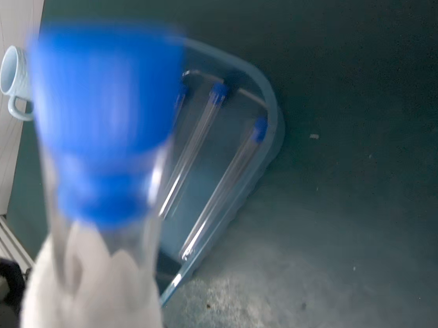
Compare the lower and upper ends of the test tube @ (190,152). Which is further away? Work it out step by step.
Ends: upper (223,83); lower (158,217)
Axis, lower to upper (right, down, forward): x=0.46, y=-0.87, z=-0.17
Result: lower

